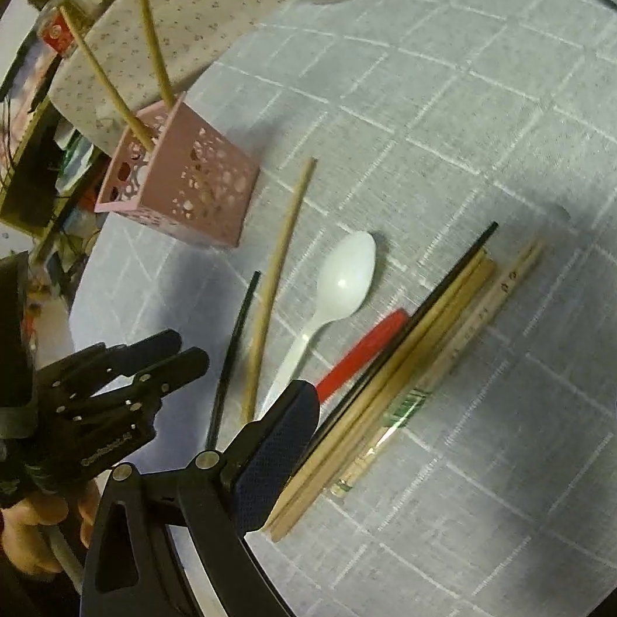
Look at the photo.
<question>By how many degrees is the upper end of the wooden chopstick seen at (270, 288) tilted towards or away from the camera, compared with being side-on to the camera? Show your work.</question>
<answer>Ends: upper (312, 157); lower (246, 423)
Axis, lower to upper (right, down, forward): x=0.24, y=-0.97, z=0.02
Result: away by 3°</answer>
